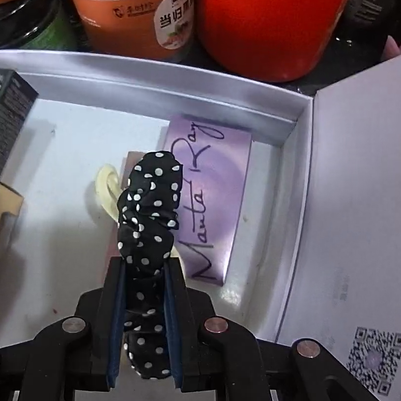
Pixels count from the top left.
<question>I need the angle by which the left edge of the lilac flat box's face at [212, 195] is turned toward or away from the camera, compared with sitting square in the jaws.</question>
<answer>away by 6°</answer>
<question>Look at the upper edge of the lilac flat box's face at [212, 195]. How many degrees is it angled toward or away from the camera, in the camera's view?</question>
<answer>away by 16°</answer>
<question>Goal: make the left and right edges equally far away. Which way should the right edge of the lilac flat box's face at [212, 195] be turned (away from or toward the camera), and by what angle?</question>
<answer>turn it toward the camera by 7°</answer>
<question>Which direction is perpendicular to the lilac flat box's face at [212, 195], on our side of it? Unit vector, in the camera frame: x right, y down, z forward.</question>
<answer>[0.08, -0.25, -0.97]</answer>
